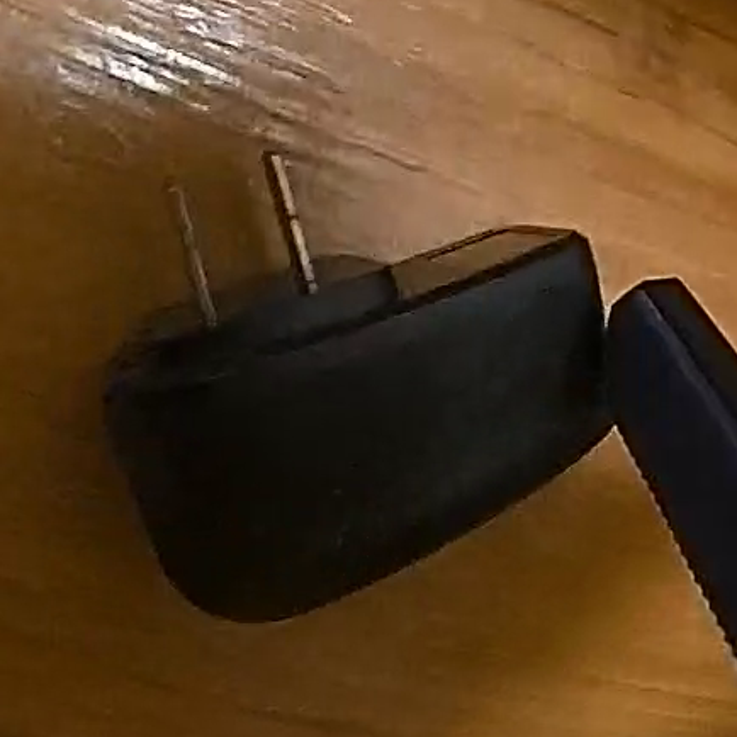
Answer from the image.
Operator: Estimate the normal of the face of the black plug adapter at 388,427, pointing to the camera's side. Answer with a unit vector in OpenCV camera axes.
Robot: x=0.40, y=0.21, z=-0.89
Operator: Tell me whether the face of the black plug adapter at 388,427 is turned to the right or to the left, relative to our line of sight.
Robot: Right
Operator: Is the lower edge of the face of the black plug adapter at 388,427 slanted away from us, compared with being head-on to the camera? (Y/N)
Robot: Y
